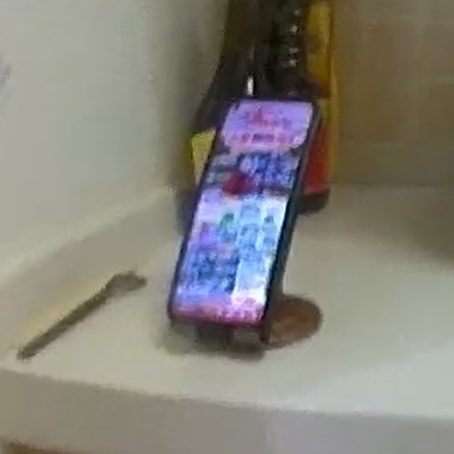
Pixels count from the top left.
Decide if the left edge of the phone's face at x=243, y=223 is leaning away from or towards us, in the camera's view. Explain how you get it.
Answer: Normal (right, down, forward): (-0.41, -0.45, -0.79)
Result: Away from us.
